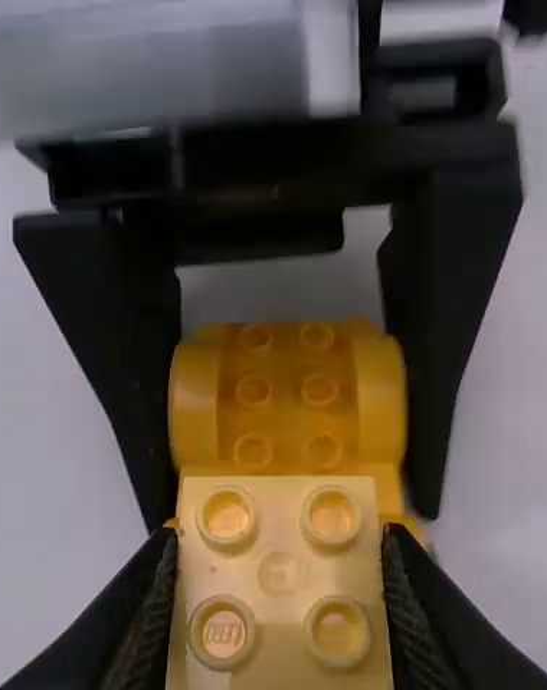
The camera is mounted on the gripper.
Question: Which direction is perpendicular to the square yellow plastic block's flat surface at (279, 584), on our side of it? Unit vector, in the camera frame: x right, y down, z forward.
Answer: (-0.06, -0.49, -0.87)

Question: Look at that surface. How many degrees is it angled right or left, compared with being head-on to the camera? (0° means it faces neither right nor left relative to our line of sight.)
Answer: 3° left

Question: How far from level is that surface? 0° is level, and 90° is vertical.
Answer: 5°

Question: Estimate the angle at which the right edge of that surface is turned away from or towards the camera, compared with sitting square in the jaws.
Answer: 2° towards

